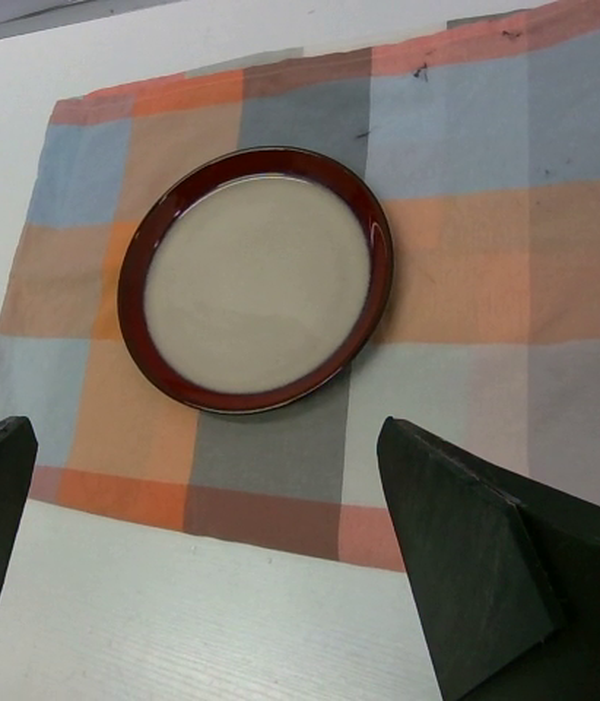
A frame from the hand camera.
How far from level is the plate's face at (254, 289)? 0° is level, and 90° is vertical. 0 degrees.
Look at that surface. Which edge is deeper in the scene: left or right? Left.
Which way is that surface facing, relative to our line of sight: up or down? Up.
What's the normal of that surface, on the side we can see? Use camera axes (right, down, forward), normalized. (-0.23, -0.28, -0.93)
